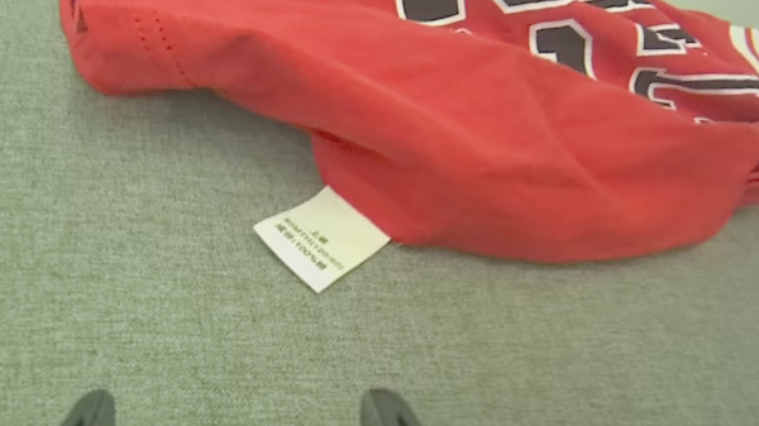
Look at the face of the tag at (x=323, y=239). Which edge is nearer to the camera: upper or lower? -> lower
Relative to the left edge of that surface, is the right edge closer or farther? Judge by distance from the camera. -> farther
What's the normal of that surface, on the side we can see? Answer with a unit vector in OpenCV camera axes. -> (0.35, -0.68, -0.65)
